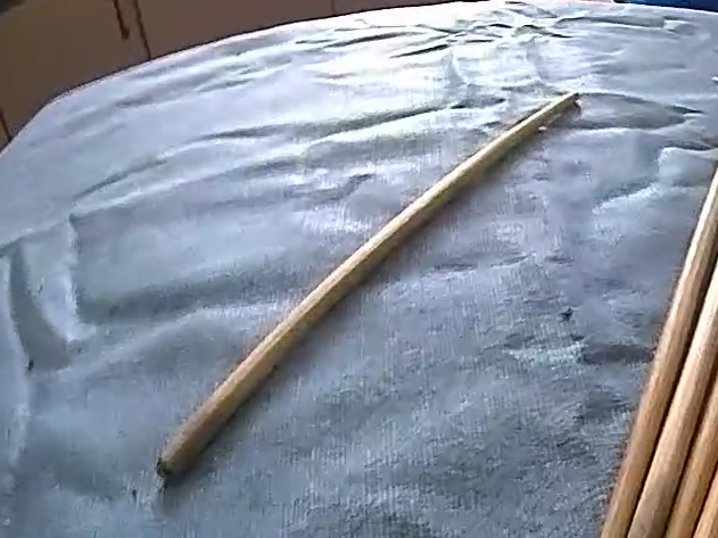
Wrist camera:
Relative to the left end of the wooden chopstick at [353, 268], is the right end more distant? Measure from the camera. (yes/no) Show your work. Ends: right [576, 93]; left [162, 477]
Axis, left to right (right, down, forward): [0.58, -0.56, 0.60]
Result: Yes
